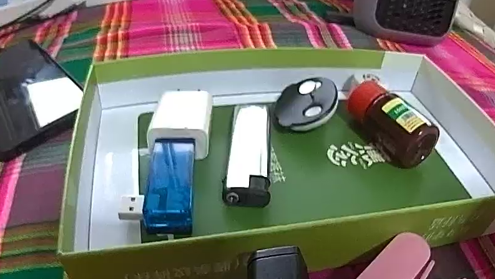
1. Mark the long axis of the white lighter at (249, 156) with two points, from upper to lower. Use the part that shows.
(253, 105) and (245, 207)
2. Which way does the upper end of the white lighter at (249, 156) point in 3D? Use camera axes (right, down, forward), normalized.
(0.05, -0.61, 0.79)
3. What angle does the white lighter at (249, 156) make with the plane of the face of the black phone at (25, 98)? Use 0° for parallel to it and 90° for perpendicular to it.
2 deg.
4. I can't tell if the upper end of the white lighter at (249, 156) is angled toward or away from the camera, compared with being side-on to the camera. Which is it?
Away.
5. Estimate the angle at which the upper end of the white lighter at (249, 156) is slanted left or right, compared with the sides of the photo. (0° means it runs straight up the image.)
4 deg right.
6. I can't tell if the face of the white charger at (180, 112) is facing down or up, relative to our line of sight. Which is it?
Up.
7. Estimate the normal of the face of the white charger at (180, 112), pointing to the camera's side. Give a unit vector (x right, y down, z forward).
(0.07, -0.79, -0.60)
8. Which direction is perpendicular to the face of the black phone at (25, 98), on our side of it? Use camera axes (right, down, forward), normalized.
(0.07, -0.77, -0.63)
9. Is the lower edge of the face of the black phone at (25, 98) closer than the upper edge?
Yes.
